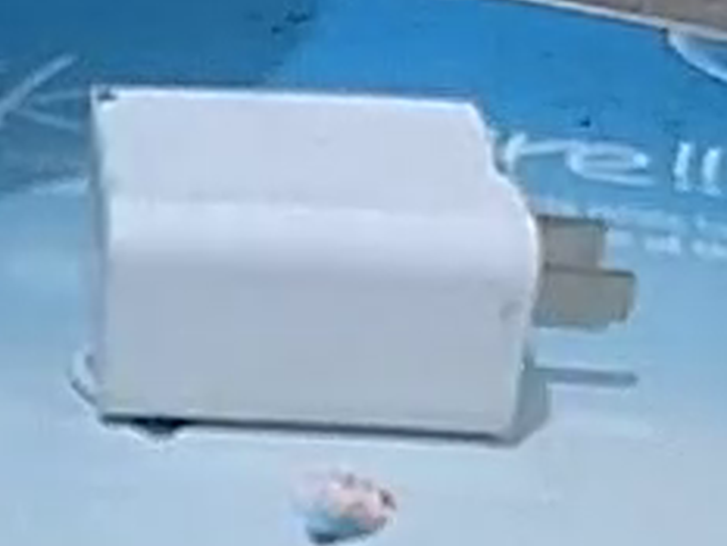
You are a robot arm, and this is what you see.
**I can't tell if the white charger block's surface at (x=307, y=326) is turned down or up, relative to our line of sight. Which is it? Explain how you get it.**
Normal (right, down, forward): x=0.12, y=0.53, z=-0.84
Result: down

